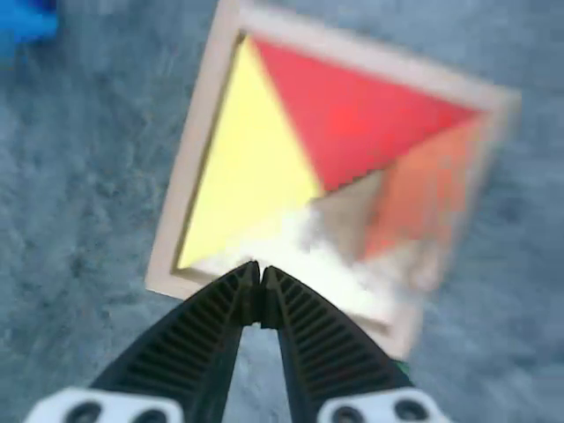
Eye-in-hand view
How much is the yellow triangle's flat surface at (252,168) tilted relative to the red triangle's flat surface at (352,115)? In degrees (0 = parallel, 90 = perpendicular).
1°
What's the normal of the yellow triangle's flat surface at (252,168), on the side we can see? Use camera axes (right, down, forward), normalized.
(-0.03, 0.23, -0.97)
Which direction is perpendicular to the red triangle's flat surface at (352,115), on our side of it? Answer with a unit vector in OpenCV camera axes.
(-0.01, 0.21, -0.98)
